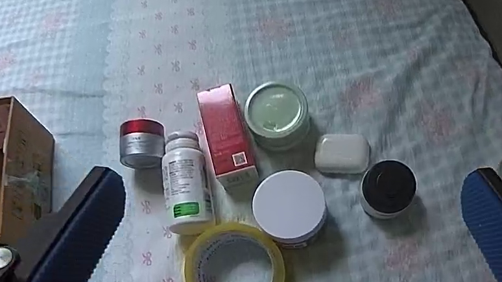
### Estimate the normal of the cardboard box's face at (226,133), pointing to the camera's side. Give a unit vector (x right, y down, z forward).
[-0.13, -0.38, -0.92]

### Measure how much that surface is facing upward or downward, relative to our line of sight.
up by 24 degrees

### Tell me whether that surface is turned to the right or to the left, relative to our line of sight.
left

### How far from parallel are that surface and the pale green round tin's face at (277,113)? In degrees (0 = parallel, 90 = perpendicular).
5 degrees

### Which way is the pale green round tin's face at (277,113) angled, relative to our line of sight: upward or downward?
up

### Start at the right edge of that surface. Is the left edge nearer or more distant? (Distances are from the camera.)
more distant

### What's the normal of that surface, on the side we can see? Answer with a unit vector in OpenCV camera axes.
[-0.22, -0.36, -0.91]

